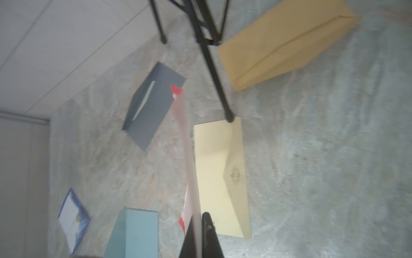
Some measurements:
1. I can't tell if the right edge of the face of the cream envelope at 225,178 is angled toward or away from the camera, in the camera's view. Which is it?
toward the camera
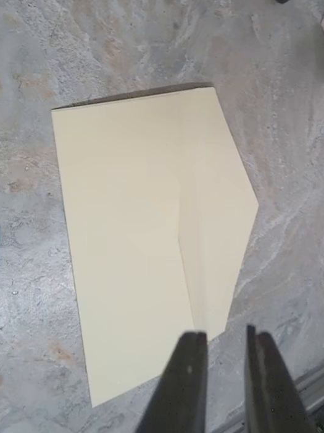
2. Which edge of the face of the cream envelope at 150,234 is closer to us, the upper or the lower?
the upper edge
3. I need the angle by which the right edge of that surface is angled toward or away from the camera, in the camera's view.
28 deg away from the camera
